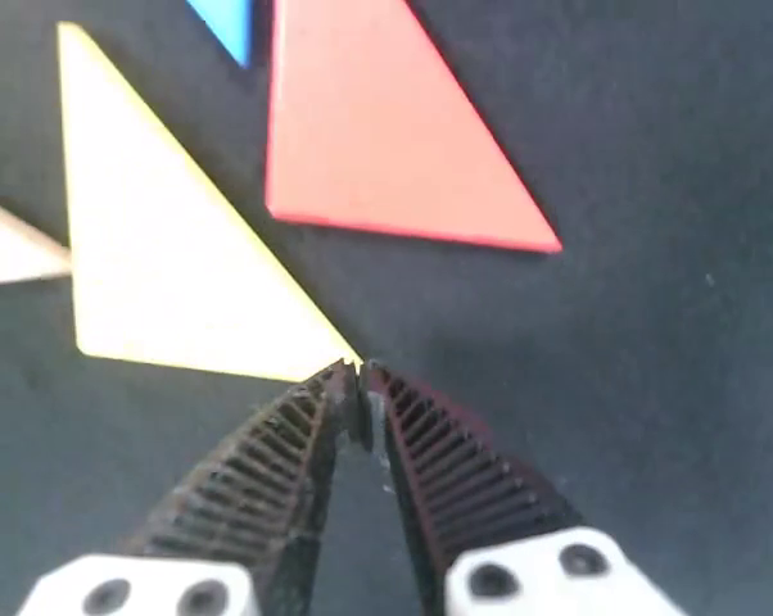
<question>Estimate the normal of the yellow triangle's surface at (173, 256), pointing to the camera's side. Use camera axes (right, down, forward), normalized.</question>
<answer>x=0.09, y=0.39, z=-0.92</answer>
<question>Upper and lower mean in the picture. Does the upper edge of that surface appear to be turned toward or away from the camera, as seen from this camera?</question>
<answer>toward</answer>
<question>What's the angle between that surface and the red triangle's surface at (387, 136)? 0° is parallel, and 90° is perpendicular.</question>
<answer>2 degrees</answer>
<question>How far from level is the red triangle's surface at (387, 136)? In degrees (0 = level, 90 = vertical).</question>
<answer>2 degrees</answer>
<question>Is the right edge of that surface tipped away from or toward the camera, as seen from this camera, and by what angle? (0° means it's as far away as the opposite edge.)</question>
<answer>away by 7 degrees</answer>
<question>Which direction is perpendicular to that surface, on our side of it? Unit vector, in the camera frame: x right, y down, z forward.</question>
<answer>x=0.11, y=0.36, z=-0.93</answer>
